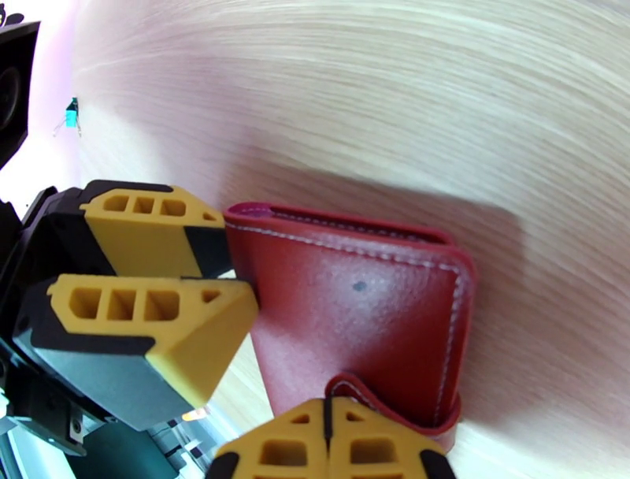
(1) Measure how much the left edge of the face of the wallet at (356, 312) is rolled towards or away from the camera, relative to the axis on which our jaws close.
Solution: away from the camera by 38°
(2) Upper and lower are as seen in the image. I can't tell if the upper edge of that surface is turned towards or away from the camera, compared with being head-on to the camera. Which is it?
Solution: towards the camera
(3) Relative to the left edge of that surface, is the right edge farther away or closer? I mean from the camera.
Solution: closer
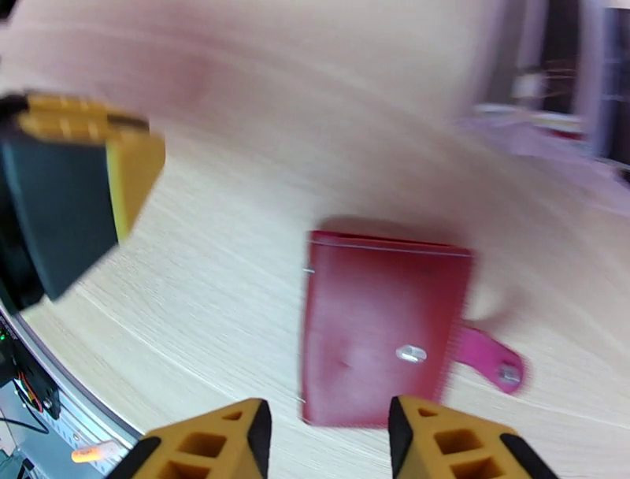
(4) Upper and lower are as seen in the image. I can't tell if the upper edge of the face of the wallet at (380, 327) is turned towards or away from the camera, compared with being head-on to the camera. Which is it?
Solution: towards the camera
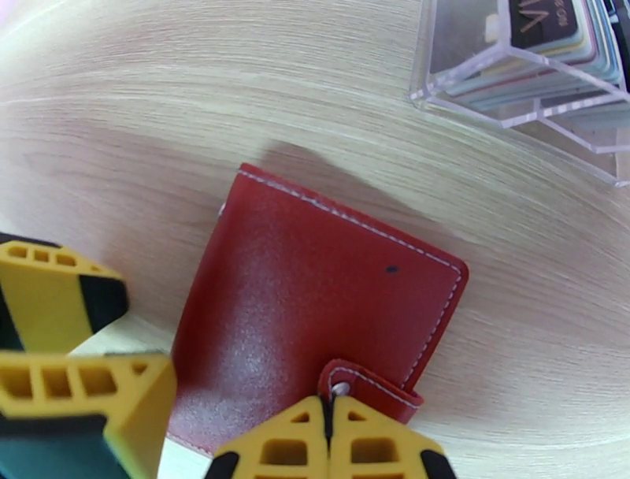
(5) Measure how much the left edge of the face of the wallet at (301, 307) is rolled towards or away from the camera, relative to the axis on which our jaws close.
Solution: away from the camera by 4°
